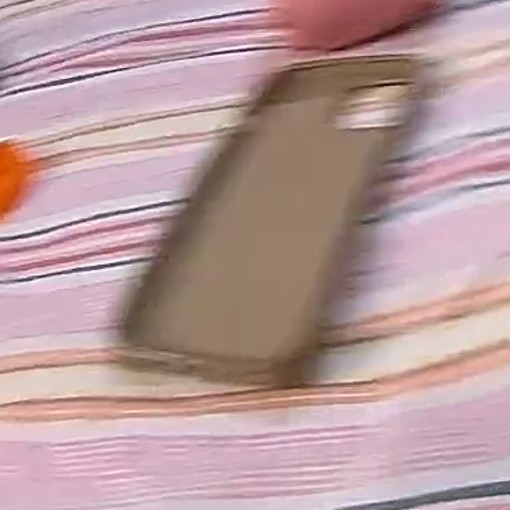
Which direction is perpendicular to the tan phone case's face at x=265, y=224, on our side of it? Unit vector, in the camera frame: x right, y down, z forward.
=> [-0.37, -0.72, -0.60]
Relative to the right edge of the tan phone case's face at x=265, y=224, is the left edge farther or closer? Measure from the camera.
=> Farther
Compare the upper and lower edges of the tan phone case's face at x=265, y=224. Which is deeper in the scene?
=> The upper edge
